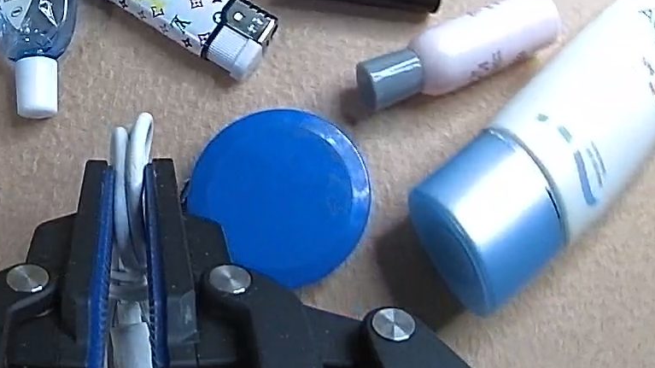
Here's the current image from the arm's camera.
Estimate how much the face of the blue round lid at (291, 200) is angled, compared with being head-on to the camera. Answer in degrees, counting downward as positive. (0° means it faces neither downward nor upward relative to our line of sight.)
-8
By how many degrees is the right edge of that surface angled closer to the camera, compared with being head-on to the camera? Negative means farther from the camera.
-5
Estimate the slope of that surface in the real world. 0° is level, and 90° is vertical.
1 deg
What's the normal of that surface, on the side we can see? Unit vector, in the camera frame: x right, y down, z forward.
x=0.15, y=-0.17, z=-0.97
